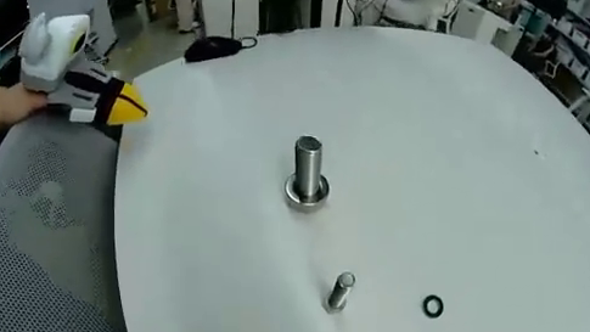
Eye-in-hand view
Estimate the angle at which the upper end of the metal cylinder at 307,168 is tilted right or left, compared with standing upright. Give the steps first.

Ends: upper 308,136; lower 306,201
Axis, lower to upper (right, down, forward): (-0.01, -0.70, -0.71)
Up: (-0.02, -0.66, -0.75)
Result: 0 degrees.

